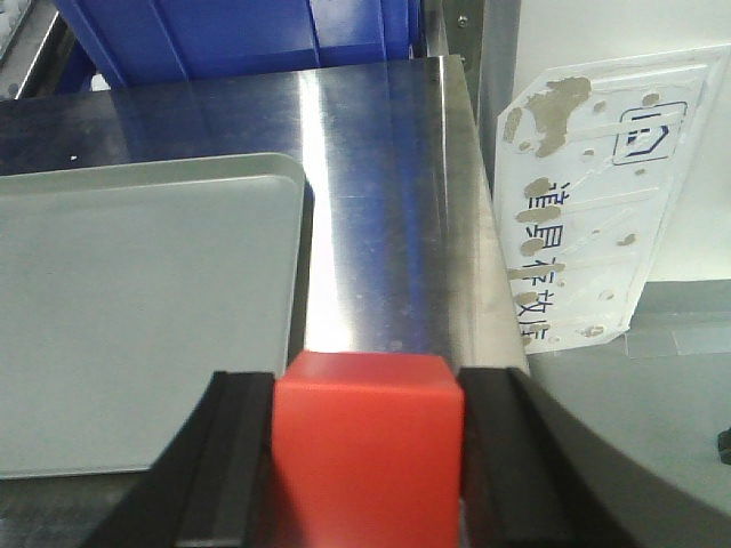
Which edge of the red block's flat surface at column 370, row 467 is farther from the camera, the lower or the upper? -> the lower edge
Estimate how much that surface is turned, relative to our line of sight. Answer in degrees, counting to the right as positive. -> 0
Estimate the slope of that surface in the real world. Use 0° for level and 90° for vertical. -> 47°
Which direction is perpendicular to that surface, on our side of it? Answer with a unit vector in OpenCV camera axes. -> (0.00, 0.10, -0.99)
